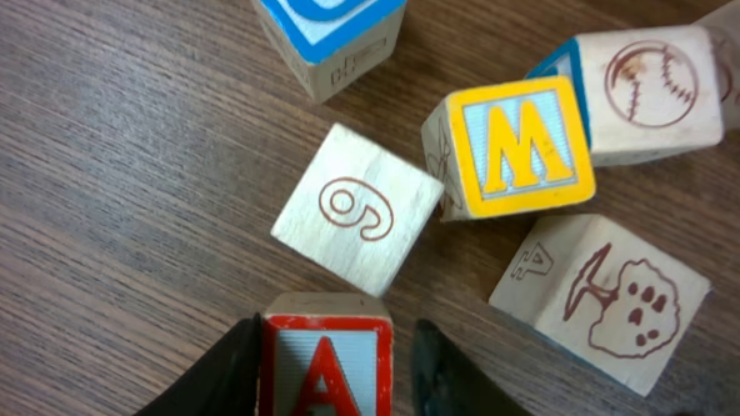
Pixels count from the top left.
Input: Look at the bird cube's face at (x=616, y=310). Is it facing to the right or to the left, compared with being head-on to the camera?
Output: To the right.
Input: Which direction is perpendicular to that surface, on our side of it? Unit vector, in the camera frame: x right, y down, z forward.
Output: x=0.08, y=-0.03, z=-1.00
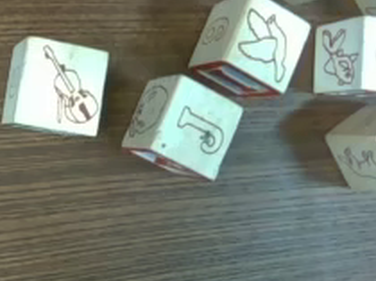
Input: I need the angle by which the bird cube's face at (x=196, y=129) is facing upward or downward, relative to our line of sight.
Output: Downward by 4°.
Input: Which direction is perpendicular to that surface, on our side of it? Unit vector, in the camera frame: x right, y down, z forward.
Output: x=0.46, y=0.09, z=-0.88
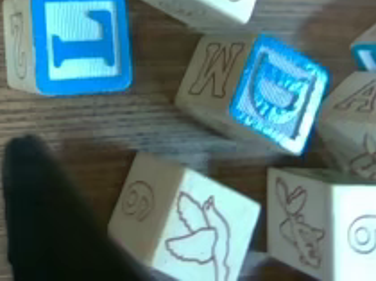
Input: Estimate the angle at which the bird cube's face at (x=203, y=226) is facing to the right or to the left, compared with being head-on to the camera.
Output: To the right by 34°.
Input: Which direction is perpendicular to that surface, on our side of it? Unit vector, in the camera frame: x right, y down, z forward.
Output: x=0.53, y=0.13, z=-0.84
